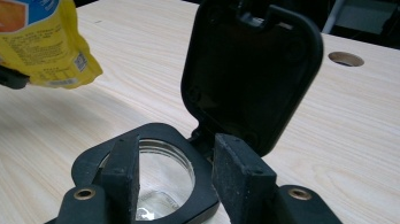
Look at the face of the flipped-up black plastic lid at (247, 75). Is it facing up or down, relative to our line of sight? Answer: Down.
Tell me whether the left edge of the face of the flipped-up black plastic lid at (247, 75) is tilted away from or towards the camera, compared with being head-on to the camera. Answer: Away from the camera.
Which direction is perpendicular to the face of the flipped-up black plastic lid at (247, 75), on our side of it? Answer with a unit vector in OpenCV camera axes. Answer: (-0.76, 0.20, -0.62)
